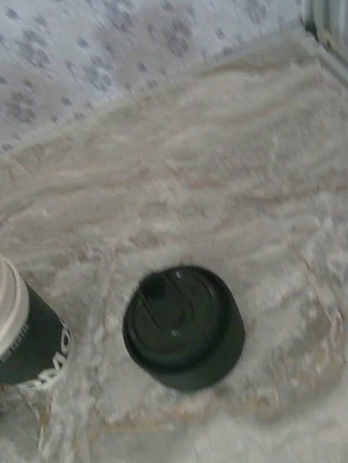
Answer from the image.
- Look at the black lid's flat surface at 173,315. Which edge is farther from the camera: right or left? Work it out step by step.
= Normal (right, down, forward): x=-0.30, y=-0.51, z=-0.80
Result: the left edge
